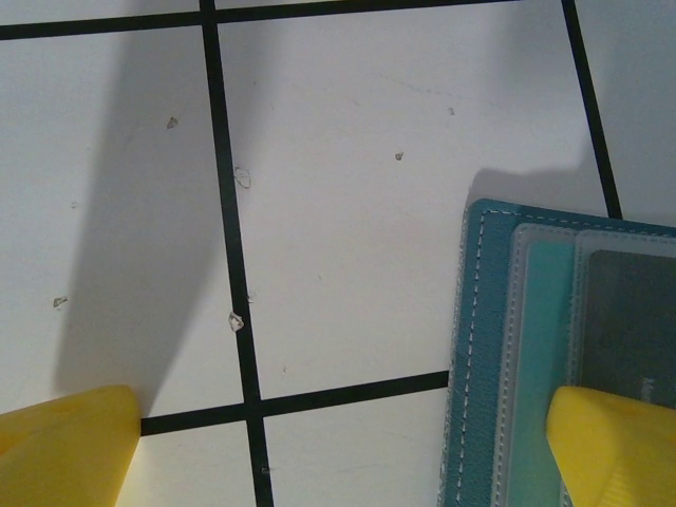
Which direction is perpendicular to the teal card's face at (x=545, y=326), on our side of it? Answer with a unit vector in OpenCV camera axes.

(0.00, -0.14, -0.99)

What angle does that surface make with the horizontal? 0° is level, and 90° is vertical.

4°

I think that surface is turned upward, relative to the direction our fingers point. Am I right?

Yes

